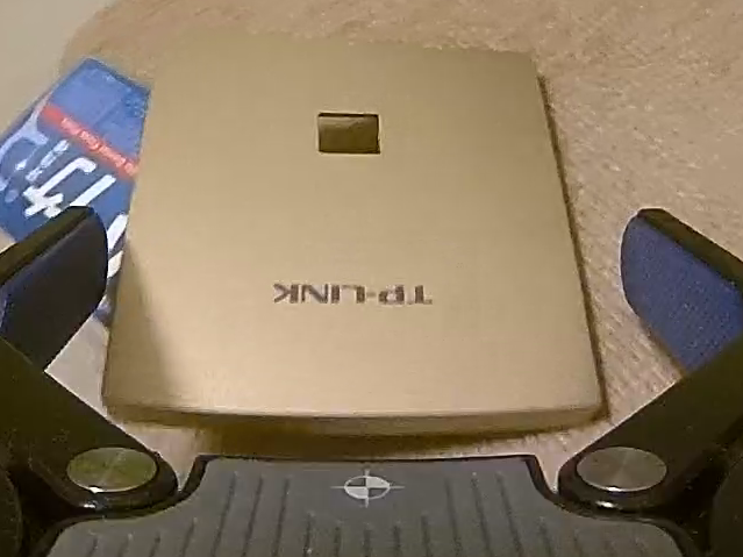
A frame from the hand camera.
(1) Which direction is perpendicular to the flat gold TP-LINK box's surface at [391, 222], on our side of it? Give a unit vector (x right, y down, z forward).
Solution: x=0.11, y=-0.49, z=-0.86
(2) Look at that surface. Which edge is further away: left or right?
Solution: right
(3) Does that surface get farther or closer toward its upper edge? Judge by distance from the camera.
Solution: farther
